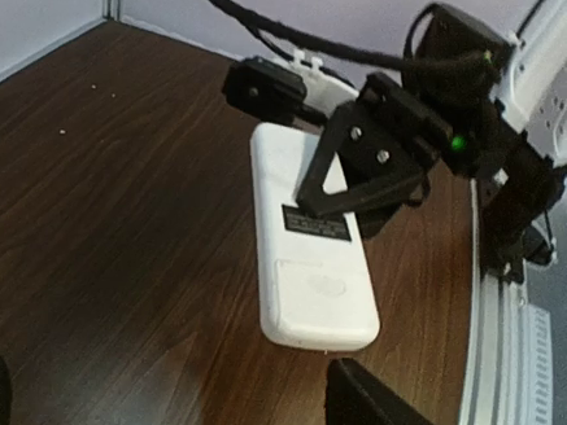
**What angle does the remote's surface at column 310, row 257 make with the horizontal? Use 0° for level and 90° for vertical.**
5°

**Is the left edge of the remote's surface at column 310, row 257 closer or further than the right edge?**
closer

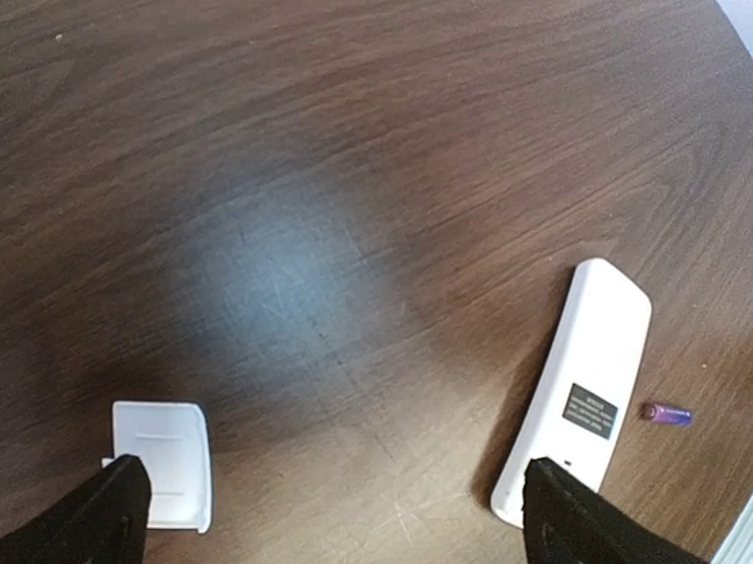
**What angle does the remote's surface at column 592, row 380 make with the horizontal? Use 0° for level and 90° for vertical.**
1°

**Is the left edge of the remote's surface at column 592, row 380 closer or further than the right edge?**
closer

